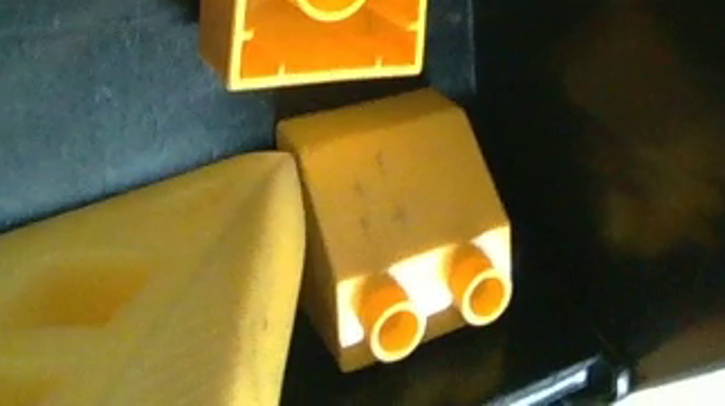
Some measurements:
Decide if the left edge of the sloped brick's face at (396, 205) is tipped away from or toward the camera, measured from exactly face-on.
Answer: toward the camera
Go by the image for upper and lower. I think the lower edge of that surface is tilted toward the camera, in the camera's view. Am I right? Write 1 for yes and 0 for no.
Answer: 1
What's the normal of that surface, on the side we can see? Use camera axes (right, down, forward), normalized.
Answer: [0.18, -0.39, -0.90]
